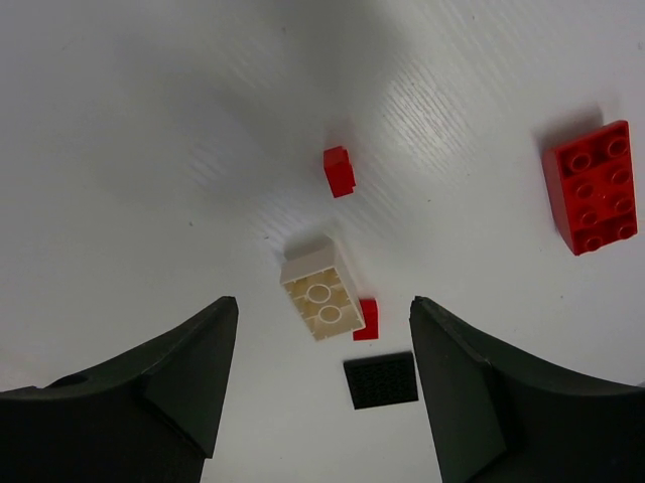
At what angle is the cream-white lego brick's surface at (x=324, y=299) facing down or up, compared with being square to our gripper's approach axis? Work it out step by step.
Normal (right, down, forward): (0.02, 0.48, -0.88)
Fingers: (0.00, -0.75, 0.67)
Result: Up by 19 degrees

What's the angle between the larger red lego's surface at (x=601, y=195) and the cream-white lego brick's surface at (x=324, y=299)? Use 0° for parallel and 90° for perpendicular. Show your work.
Normal (right, down, forward): (-0.05, 0.49, -0.87)
Other normal: (0.02, 0.48, -0.88)
Result: 4 degrees

